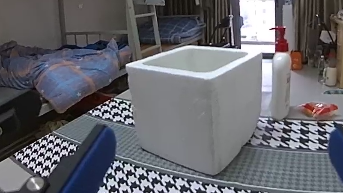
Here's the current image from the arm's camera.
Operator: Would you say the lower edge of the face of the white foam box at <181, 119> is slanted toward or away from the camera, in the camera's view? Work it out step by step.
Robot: Normal (right, down, forward): x=-0.64, y=0.33, z=-0.69
Result: Away
